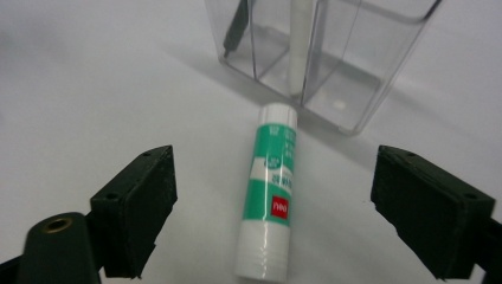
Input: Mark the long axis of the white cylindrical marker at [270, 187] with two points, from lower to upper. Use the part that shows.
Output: [259, 279] and [280, 104]
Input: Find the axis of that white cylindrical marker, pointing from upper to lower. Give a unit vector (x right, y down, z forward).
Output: [-0.15, 0.87, -0.46]
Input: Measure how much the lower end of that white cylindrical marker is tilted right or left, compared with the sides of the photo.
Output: left by 7°
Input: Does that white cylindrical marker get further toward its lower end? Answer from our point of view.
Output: no
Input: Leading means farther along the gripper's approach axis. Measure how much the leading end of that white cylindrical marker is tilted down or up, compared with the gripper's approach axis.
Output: up by 44°
